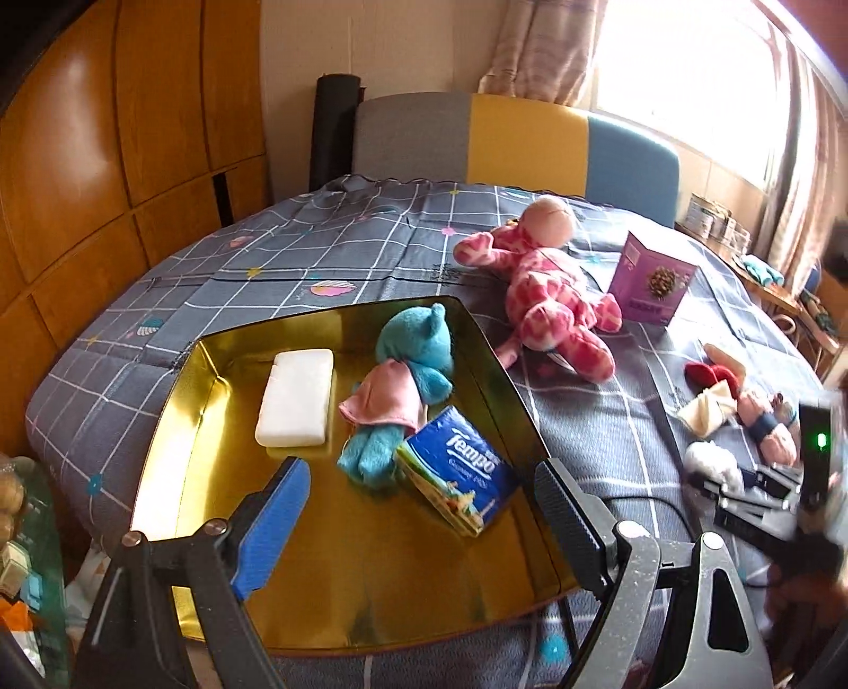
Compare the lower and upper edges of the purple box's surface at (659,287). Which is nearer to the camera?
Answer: upper
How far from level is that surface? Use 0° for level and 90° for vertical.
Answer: 88°
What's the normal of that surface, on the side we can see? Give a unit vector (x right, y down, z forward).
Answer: (-0.12, 0.66, -0.75)
